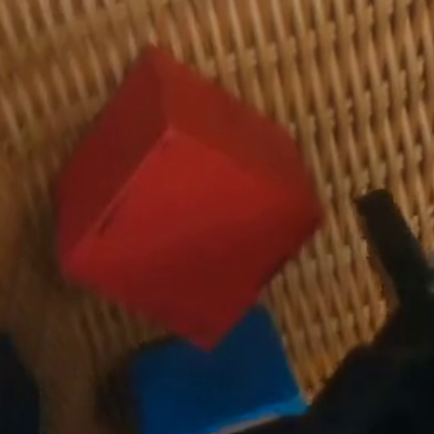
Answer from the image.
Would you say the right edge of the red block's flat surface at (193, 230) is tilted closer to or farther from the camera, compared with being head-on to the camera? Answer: Farther from the camera.
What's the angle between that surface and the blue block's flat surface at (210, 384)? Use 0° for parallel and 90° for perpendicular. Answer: 89°.
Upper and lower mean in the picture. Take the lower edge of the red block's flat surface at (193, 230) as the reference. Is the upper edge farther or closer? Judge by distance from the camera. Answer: Closer.
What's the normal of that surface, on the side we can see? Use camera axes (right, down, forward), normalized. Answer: x=0.16, y=0.51, z=-0.84
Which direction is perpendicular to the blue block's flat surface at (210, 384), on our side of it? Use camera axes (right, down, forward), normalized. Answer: x=-0.34, y=-0.78, z=-0.52
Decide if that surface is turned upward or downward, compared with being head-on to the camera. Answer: Upward.
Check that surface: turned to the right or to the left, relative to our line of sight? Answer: To the left.
